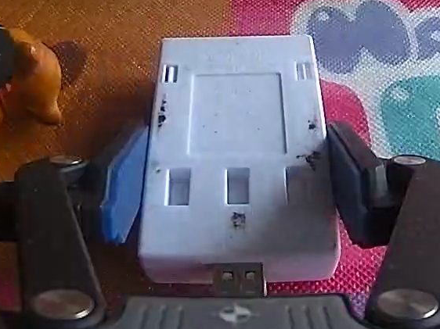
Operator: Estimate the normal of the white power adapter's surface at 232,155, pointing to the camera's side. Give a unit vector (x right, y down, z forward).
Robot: x=-0.06, y=-0.56, z=-0.83
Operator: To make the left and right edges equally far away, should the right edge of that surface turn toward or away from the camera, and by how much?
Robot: Turn it away from the camera by 3°.
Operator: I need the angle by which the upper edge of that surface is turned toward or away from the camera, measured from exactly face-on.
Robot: Away by 35°.
